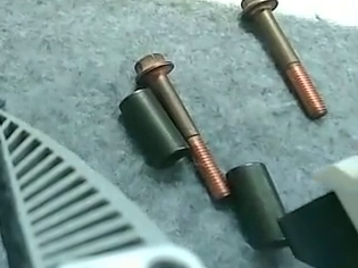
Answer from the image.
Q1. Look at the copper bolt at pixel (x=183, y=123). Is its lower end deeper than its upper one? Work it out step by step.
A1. Ends: lower (x=225, y=197); upper (x=144, y=56)
Axis, upper to lower (right, down, forward): x=0.45, y=0.88, z=-0.18
Result: No

